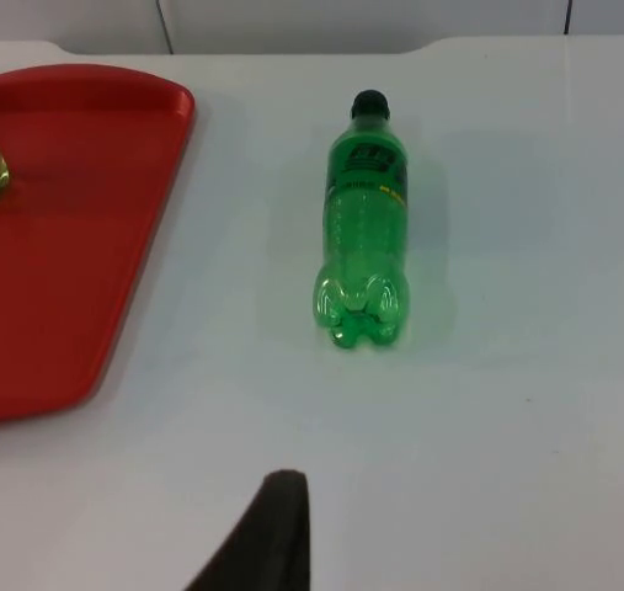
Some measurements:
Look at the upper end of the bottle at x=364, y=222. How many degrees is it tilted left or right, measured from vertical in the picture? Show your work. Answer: Ends: upper x=367, y=90; lower x=362, y=348
Result: 1 degree right.
